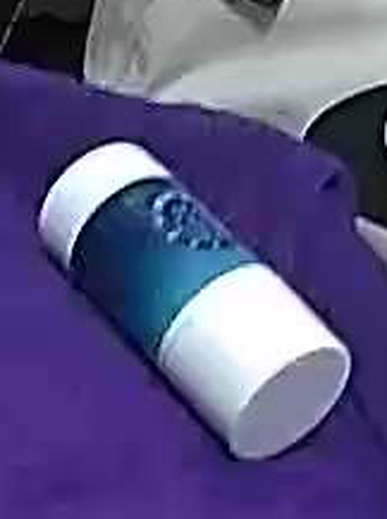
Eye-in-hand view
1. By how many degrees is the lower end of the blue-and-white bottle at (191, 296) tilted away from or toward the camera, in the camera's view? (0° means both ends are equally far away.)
27 degrees toward.
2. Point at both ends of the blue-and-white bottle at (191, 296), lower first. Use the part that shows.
(310, 434) and (66, 165)
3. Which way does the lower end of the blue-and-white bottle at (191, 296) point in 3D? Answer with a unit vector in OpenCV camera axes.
x=0.60, y=0.65, z=-0.47
